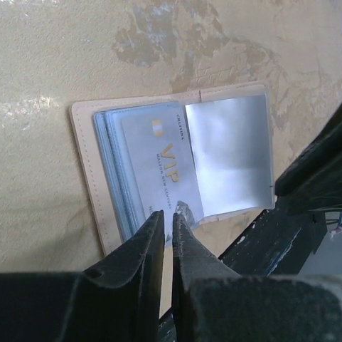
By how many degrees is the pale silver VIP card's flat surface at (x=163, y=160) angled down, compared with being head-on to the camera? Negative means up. -4
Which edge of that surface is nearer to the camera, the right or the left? Left.
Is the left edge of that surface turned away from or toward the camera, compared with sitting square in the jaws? Toward.
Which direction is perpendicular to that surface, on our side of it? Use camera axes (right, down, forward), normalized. [0.69, -0.02, -0.73]
